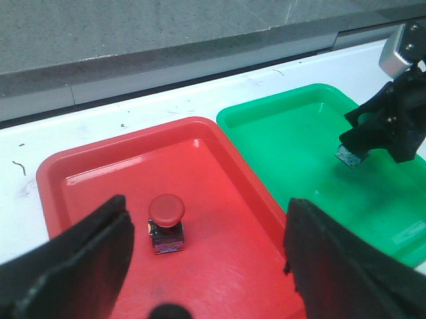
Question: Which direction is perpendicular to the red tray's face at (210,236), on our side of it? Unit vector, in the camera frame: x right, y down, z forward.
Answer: (0.09, -0.66, -0.74)

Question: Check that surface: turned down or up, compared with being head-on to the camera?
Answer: up

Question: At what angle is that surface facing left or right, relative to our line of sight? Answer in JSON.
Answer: {"direction": "right", "degrees": 5}

